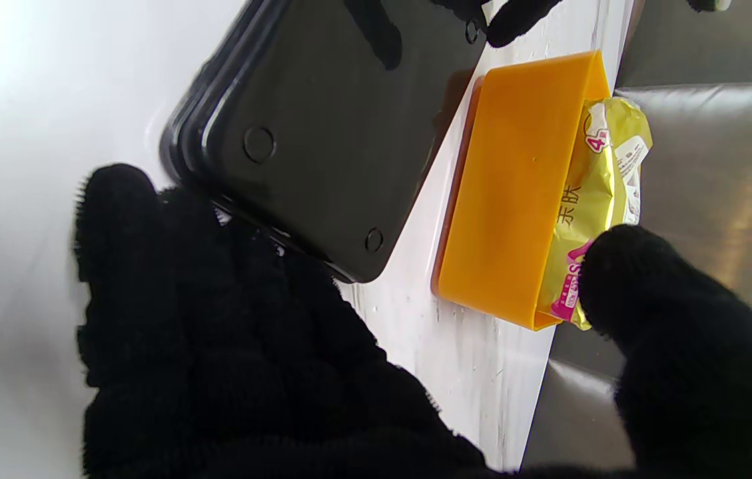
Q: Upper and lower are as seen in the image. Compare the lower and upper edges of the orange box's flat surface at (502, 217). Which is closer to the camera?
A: lower
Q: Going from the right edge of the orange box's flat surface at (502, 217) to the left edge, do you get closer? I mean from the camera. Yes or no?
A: no
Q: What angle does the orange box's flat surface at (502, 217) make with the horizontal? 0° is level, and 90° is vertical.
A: 89°
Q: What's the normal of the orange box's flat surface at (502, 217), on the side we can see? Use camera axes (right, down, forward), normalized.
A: (-0.59, -0.10, -0.80)
